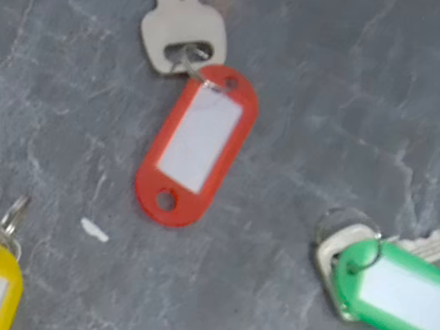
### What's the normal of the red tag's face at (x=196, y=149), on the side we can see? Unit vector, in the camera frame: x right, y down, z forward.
[0.47, -0.41, -0.78]

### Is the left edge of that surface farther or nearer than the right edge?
nearer

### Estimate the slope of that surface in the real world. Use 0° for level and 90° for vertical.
3°

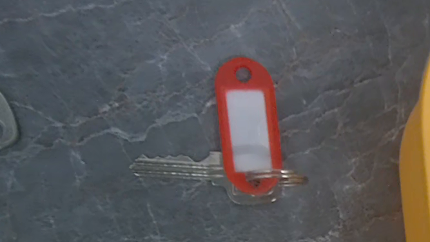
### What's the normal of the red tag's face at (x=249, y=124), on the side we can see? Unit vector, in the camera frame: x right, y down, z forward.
[-0.11, -0.31, -0.94]

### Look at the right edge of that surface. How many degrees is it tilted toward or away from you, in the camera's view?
2° toward

